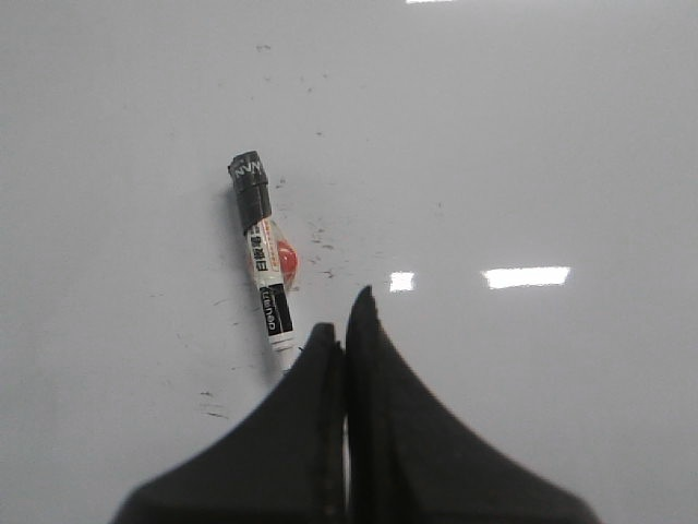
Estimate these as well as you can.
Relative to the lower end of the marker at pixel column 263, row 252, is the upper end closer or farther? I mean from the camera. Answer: Farther
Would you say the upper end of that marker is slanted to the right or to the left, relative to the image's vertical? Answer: Left
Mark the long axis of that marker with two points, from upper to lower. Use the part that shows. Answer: column 242, row 152 and column 284, row 352
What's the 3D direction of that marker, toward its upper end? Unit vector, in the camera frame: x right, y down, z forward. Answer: [-0.22, -0.97, 0.09]
